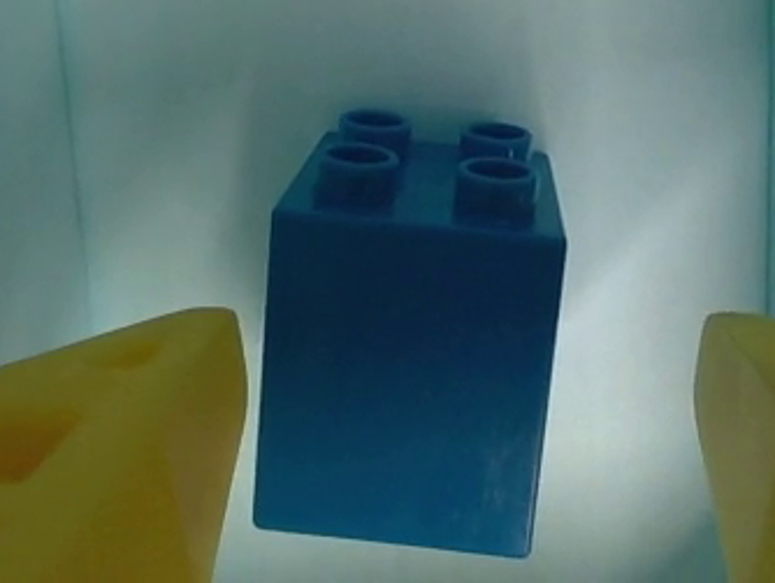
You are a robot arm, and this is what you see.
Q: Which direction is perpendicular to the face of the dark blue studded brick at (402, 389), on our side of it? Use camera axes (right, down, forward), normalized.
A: (-0.10, 0.43, -0.90)
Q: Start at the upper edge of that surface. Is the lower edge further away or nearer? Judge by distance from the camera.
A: Further away.
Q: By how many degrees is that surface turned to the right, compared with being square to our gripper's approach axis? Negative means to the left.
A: 0
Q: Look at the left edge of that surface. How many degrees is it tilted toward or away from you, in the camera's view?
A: 5 degrees away from me.
